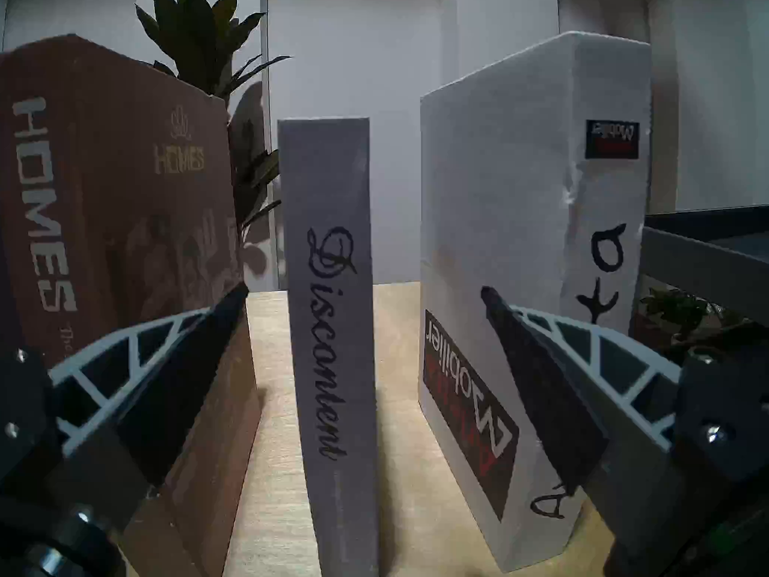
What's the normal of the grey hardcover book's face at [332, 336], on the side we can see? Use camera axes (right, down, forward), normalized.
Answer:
x=0.08, y=0.37, z=-0.93
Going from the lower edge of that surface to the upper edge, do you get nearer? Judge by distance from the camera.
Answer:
Yes
